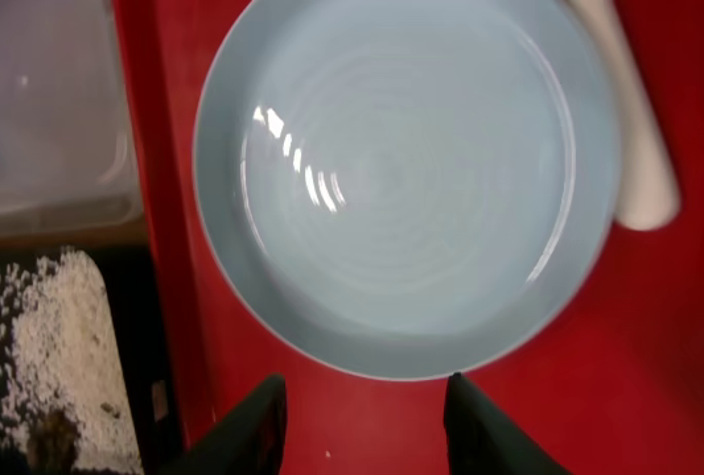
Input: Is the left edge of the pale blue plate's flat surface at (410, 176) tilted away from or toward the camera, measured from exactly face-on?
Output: away
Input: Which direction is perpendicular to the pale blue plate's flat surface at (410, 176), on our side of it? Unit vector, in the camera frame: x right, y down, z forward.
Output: (-0.40, 0.20, -0.89)
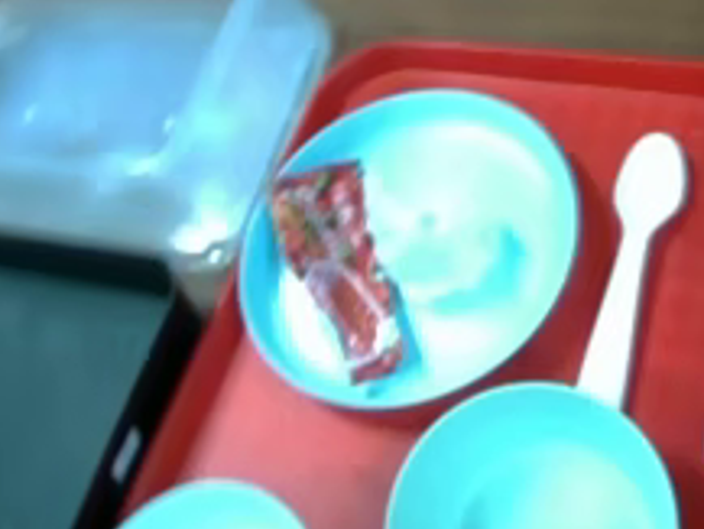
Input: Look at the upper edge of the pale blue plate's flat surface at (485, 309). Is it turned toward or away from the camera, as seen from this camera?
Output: away
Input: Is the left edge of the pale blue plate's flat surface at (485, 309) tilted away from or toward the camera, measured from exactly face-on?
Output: away
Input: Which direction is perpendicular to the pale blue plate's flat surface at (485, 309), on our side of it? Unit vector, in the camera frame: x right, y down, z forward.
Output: (-0.38, -0.46, -0.80)
